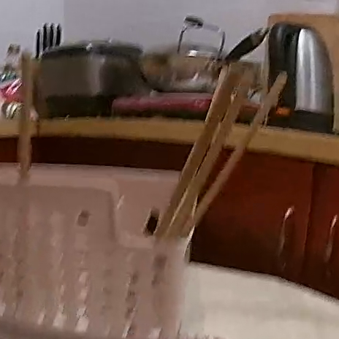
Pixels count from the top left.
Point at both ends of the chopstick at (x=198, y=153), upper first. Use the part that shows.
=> (x=235, y=68) and (x=157, y=237)
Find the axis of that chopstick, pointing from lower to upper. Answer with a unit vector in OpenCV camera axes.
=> x=0.31, y=-0.71, z=-0.63
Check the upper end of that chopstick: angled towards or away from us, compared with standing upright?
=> towards us
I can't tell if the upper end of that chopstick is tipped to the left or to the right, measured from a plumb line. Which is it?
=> to the right
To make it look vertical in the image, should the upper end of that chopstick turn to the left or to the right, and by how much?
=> turn it to the left by 25 deg
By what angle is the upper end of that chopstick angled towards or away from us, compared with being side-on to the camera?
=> towards us by 38 deg
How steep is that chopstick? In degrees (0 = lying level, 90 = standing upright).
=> 52 deg
